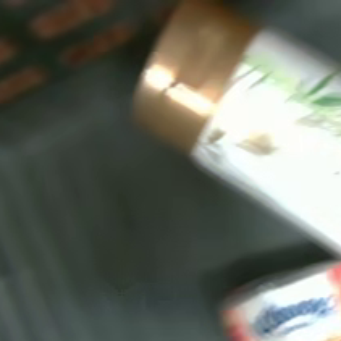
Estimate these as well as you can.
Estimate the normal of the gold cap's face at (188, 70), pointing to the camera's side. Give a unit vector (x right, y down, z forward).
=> x=-0.07, y=-0.04, z=-1.00
